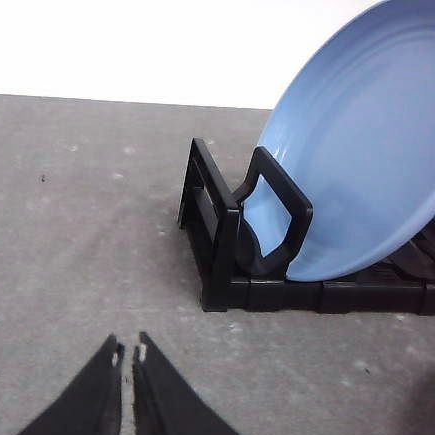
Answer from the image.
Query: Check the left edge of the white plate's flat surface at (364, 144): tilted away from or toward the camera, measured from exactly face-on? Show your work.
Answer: Normal (right, down, forward): (-0.86, -0.32, -0.41)
Result: away
